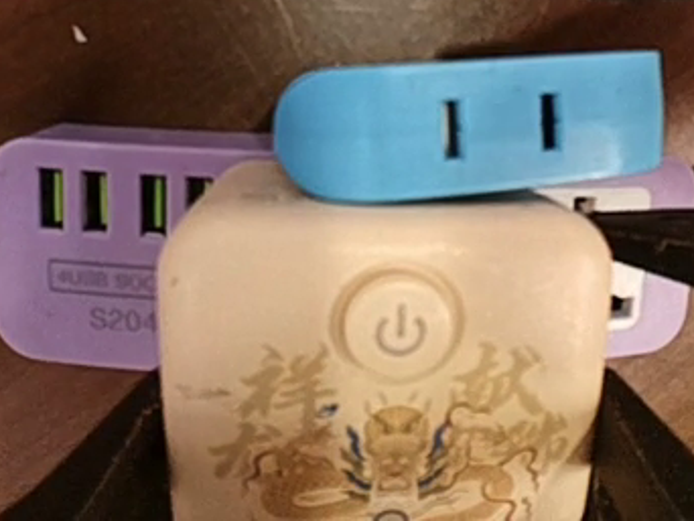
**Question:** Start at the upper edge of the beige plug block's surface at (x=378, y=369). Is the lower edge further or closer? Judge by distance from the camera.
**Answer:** Further.

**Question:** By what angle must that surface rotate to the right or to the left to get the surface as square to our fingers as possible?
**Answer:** Turn it to the left by 7 deg.

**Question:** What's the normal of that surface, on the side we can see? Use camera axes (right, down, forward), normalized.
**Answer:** (0.07, 0.23, -0.97)

